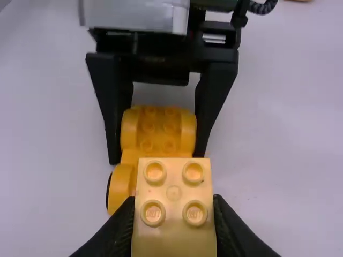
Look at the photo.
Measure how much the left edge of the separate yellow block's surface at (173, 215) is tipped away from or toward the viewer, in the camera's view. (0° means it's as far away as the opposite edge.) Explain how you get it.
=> Normal (right, down, forward): [0.02, -0.39, -0.92]
Result: 2° toward.
